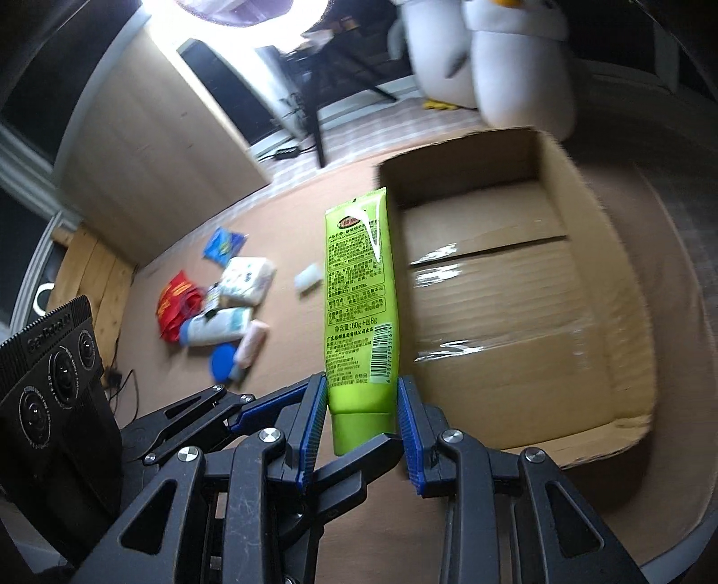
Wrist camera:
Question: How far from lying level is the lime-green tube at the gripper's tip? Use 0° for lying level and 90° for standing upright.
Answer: 2°

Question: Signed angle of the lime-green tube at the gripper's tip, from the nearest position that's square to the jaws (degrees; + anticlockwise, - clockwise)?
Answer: 2

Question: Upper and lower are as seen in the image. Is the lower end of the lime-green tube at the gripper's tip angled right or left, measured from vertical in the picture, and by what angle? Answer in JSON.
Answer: {"direction": "right", "degrees": 1}

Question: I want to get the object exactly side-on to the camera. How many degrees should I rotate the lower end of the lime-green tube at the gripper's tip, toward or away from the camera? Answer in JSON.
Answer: {"turn": "away", "degrees": 25}

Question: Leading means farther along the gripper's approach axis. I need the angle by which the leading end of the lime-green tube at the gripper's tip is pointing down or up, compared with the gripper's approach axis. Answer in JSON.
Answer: {"direction": "up", "degrees": 54}

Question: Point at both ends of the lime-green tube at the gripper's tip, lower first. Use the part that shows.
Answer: (364, 455) and (357, 187)

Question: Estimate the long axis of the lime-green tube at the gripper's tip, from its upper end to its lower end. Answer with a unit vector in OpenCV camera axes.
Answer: (0.02, 0.90, -0.43)

